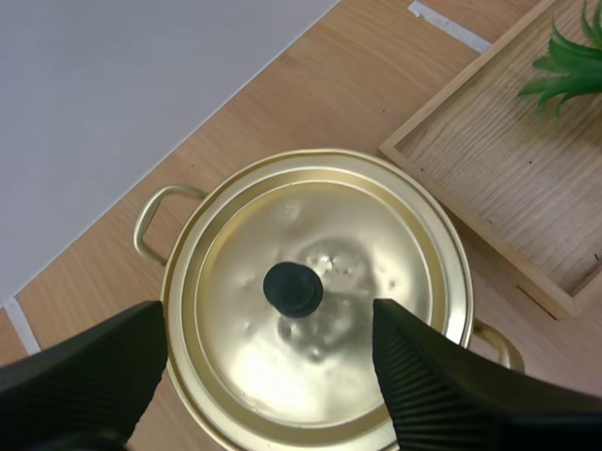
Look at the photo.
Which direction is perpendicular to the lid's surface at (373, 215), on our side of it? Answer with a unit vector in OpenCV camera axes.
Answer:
[-0.28, -0.30, -0.91]
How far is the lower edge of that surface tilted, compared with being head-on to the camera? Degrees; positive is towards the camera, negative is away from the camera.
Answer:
19
